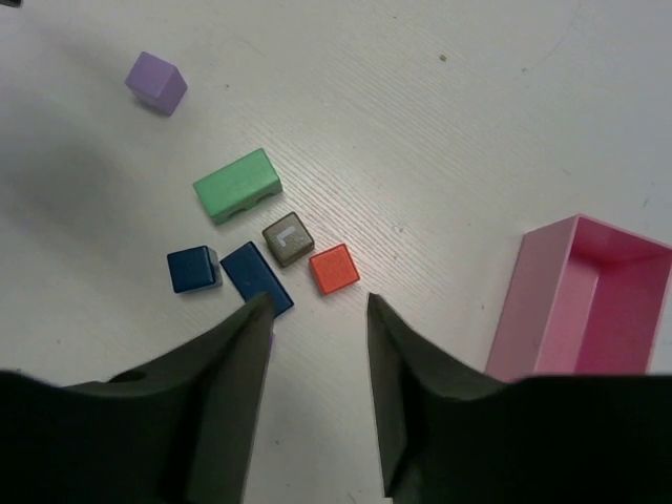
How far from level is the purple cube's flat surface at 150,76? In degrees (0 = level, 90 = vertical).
1°
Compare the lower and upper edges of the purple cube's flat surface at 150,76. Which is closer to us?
lower
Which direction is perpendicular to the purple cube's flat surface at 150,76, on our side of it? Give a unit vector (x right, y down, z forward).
x=0.06, y=-0.14, z=-0.99
